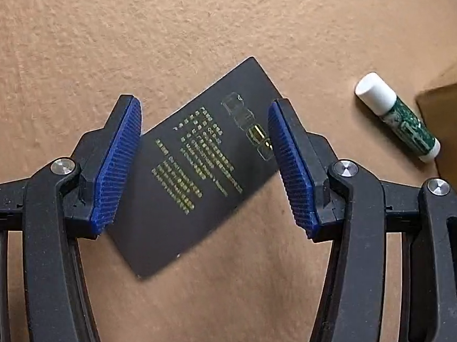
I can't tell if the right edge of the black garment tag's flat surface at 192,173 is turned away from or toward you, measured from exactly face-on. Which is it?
Away
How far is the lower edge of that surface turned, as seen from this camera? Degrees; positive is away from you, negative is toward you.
5
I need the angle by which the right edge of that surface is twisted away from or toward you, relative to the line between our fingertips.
Away by 15°
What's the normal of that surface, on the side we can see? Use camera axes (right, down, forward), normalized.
x=0.34, y=0.07, z=-0.94
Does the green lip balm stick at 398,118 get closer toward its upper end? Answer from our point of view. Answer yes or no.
Yes
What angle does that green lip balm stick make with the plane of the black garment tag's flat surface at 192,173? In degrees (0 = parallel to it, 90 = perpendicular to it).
2°
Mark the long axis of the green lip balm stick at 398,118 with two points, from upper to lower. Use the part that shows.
360,80 and 435,157
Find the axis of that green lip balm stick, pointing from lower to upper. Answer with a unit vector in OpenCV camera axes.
x=-0.74, y=-0.61, z=-0.29
